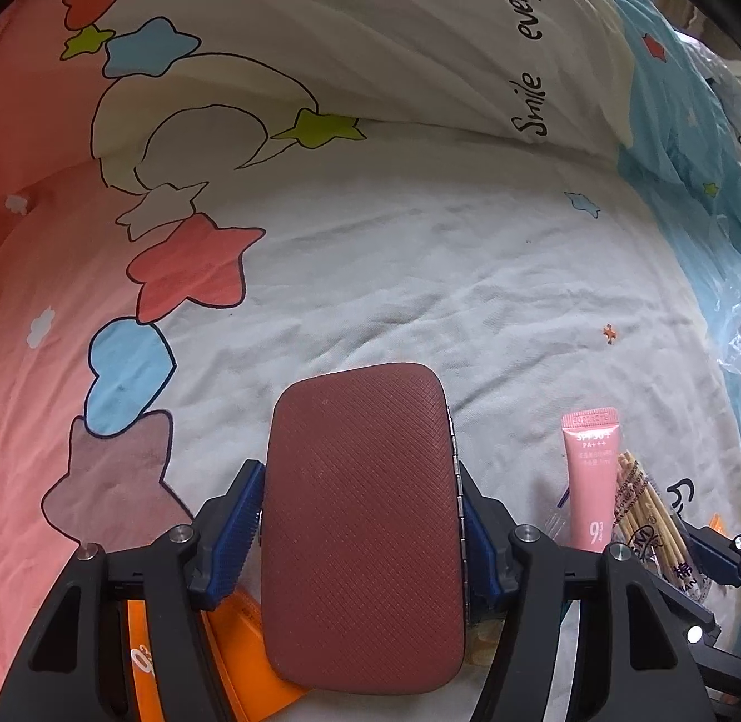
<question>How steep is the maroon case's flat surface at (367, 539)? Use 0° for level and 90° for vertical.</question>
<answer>19 degrees</answer>
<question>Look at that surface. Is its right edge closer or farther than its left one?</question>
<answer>Closer</answer>
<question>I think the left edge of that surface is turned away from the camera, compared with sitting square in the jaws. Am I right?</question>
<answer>Yep</answer>
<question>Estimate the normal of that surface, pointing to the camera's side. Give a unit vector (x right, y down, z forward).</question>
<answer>x=-0.23, y=-0.50, z=-0.84</answer>
